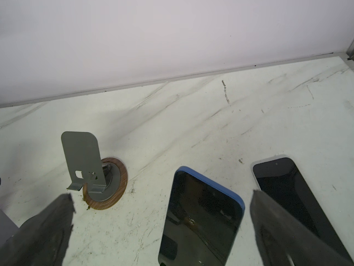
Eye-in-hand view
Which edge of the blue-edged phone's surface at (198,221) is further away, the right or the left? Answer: left
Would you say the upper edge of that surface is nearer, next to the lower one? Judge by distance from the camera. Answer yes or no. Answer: yes
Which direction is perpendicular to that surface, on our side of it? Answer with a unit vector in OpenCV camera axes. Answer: x=-0.48, y=0.34, z=-0.81
